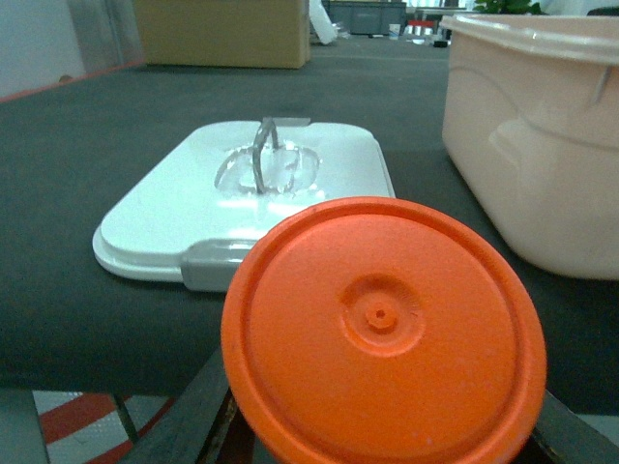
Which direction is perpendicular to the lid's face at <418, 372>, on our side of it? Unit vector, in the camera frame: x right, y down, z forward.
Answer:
[-0.03, -0.28, -0.96]
